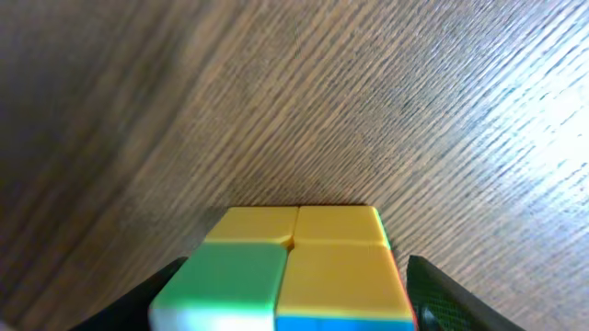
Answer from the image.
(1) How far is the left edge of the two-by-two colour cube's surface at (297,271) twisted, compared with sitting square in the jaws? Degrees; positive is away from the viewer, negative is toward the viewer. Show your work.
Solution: Normal (right, down, forward): x=-0.05, y=-0.95, z=-0.30
Line between the fingertips: x=1.00, y=0.01, z=0.00
Result: 3
